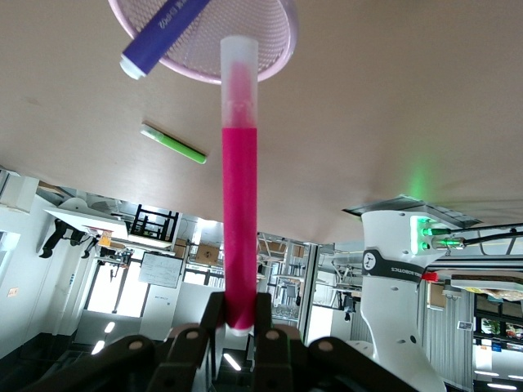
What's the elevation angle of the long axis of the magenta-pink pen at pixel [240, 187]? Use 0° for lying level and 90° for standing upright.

62°

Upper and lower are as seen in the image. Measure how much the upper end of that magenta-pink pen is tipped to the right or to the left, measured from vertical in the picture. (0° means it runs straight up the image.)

1° to the left

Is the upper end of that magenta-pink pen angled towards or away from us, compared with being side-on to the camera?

Towards us

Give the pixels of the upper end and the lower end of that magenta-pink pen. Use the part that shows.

[238, 36] and [242, 334]

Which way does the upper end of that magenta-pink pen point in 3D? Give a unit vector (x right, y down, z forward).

[0.00, -0.98, -0.19]

